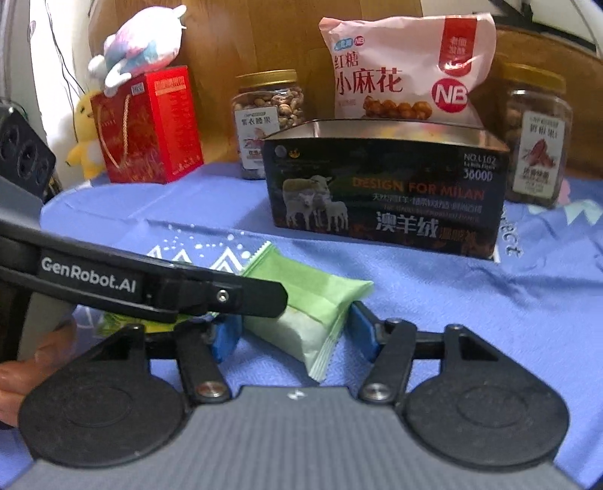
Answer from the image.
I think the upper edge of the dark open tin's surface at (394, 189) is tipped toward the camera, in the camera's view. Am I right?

yes

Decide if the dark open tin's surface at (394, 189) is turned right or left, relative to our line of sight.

left

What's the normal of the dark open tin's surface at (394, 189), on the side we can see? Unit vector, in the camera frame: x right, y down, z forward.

(-0.44, 0.50, -0.75)

